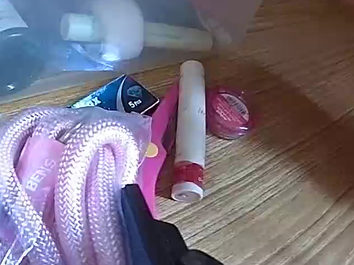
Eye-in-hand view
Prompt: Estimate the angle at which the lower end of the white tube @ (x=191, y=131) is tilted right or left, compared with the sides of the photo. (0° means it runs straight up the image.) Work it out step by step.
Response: Ends: lower (x=186, y=202); upper (x=192, y=60)
Result: left by 3 deg

